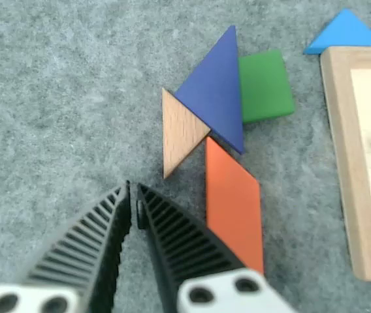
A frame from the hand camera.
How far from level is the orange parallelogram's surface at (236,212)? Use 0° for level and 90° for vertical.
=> 2 degrees
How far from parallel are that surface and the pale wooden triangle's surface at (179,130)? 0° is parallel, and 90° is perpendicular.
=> 5 degrees
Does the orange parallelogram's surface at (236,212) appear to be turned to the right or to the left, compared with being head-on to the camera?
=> right
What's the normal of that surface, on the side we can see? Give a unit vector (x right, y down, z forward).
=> x=0.18, y=-0.19, z=-0.97
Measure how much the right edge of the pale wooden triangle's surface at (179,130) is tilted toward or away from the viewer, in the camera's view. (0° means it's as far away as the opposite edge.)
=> away by 6 degrees
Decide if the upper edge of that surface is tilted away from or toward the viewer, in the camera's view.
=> away
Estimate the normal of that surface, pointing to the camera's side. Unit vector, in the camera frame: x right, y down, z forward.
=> x=0.13, y=-0.13, z=-0.98
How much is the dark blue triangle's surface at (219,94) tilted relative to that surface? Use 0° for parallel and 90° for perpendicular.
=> 11 degrees
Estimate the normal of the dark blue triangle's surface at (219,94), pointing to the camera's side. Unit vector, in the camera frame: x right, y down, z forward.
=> x=-0.02, y=-0.01, z=-1.00
